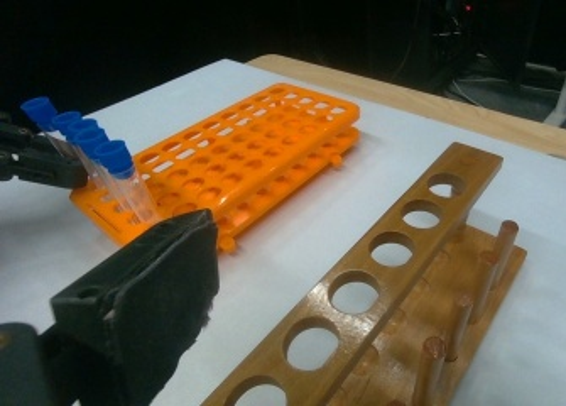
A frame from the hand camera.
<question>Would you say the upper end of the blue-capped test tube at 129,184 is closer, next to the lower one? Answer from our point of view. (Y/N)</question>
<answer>Y</answer>
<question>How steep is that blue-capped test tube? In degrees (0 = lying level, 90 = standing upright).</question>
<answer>80 deg</answer>
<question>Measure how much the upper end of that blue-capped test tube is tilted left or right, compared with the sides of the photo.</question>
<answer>29 deg left</answer>
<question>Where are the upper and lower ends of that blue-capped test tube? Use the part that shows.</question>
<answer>106,142 and 151,223</answer>
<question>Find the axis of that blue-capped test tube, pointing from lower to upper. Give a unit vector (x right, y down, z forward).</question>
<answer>[-0.08, -0.66, -0.74]</answer>
